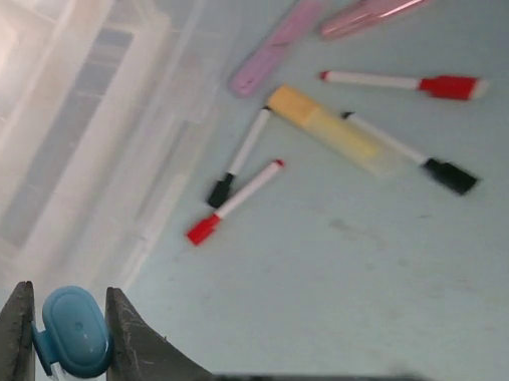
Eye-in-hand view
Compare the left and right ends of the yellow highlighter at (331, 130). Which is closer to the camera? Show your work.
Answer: Ends: right (394, 170); left (274, 92)
Axis, left to right (right, down, forward): [0.72, 0.62, -0.30]
Result: The right end.
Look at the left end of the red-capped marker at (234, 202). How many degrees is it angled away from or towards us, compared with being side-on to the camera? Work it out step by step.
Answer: Ends: left (190, 240); right (282, 161)
Axis, right to left (right, down, forward): [-0.73, 0.67, -0.14]
Result: Towards us by 6 degrees.
